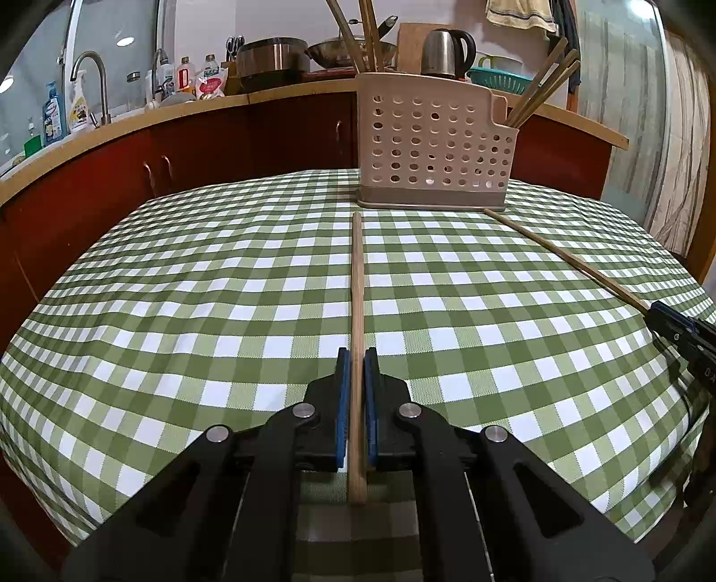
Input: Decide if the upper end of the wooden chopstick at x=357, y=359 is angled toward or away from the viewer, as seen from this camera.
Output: Away.
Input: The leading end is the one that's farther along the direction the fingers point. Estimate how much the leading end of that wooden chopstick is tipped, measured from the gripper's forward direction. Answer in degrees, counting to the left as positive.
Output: 0
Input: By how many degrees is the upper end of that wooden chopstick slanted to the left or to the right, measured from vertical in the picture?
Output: 0 deg.
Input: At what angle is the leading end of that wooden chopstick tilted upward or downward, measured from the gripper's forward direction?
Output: 24 deg up.
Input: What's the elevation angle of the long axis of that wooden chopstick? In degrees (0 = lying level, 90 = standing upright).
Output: 1 deg.
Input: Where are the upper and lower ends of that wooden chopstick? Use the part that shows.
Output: x=357, y=211 and x=357, y=504
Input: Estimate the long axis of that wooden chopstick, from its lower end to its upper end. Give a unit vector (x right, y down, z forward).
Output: (0.00, -0.63, 0.77)
